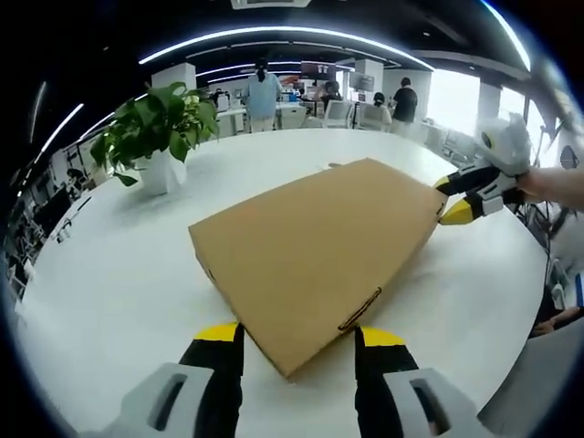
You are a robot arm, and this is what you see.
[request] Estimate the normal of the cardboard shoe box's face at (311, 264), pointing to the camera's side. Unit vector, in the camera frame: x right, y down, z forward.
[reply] (0.00, -0.77, -0.64)
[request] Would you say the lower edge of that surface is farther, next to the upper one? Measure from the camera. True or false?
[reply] False.
